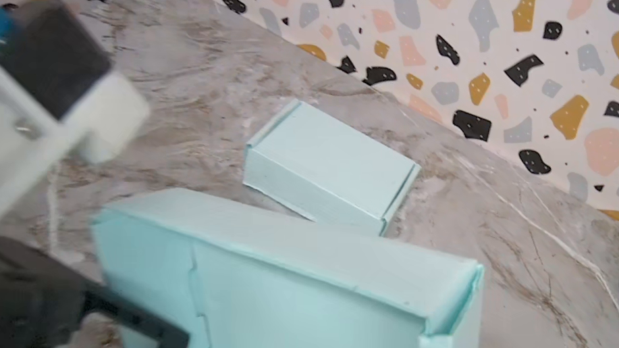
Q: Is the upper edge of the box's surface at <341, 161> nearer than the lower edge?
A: no
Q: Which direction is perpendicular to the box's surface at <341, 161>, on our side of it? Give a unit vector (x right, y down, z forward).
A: (0.17, -0.73, -0.66)
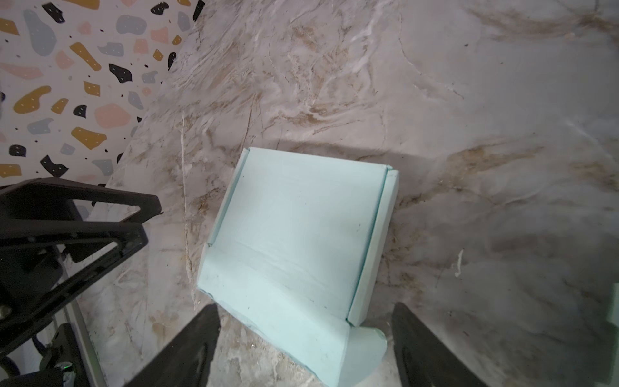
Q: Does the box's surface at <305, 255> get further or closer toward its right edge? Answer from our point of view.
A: closer
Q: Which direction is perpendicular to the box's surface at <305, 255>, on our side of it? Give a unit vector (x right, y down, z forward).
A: (-0.44, -0.30, -0.85)
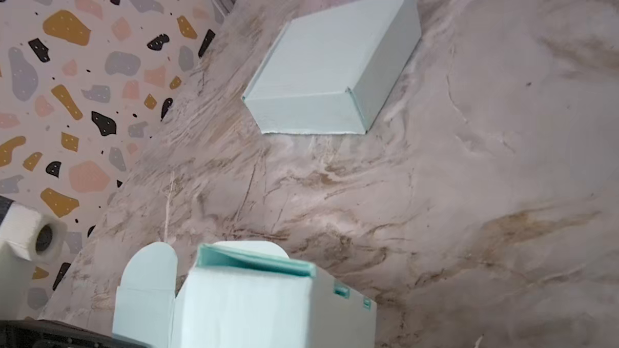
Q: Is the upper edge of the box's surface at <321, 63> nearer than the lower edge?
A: no
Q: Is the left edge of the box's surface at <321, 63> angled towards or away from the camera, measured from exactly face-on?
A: away
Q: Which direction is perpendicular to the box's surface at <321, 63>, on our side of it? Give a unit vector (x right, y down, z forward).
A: (-0.52, -0.61, -0.60)
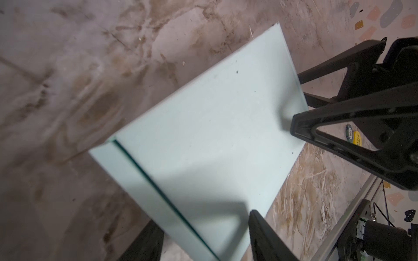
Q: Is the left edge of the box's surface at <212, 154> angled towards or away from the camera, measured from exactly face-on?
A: towards
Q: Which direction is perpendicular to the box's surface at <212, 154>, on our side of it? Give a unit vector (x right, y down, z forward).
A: (0.54, -0.06, -0.84)
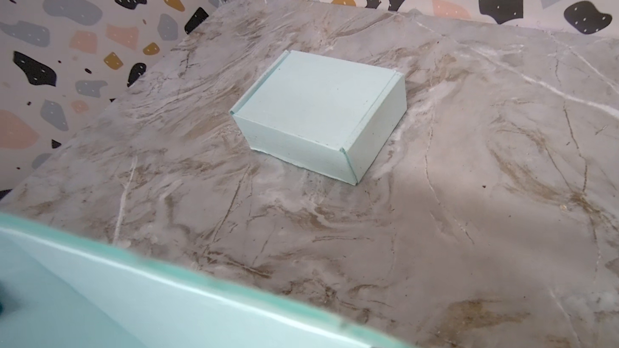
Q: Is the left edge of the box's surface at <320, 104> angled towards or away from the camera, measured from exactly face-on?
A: away
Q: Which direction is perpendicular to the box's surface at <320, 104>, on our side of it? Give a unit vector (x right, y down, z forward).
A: (-0.42, -0.62, -0.66)
